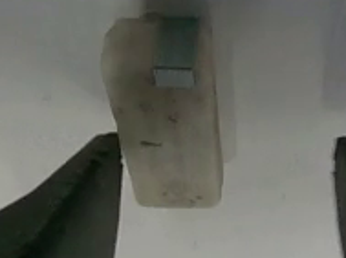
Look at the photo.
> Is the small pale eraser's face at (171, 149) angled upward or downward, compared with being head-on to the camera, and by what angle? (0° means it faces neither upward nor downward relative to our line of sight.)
Downward by 55 degrees
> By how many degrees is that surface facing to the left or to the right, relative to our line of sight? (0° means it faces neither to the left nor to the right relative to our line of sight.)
To the left by 7 degrees
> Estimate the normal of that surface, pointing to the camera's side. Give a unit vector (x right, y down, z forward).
(-0.07, 0.80, -0.60)
